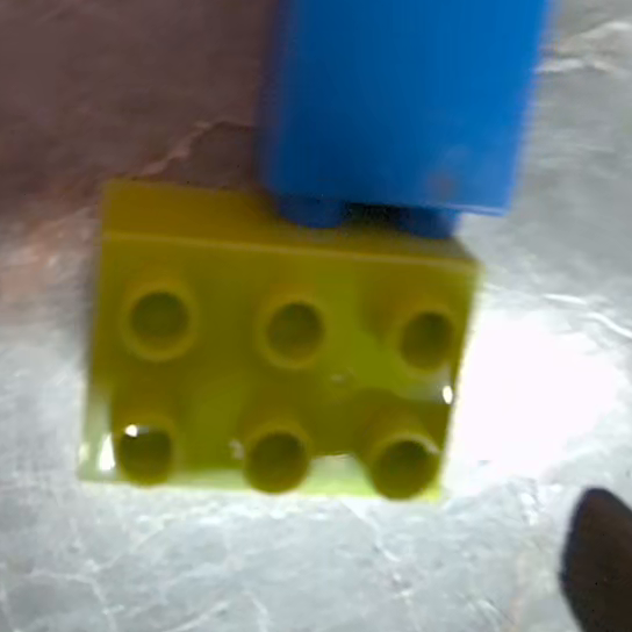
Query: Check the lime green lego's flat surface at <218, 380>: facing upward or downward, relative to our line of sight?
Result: Downward.
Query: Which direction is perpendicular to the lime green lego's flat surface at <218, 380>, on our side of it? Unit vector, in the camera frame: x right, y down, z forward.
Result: (0.19, 0.41, -0.89)
